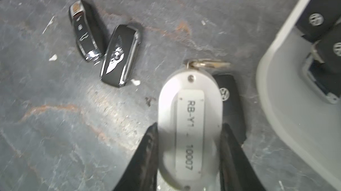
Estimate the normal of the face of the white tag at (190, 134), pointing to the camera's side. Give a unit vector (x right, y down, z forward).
[-0.15, 0.34, -0.93]
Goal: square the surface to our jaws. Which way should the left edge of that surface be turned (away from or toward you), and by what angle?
turn it toward me by 3°
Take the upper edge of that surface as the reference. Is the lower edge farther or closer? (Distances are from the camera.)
farther
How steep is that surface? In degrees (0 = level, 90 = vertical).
14°
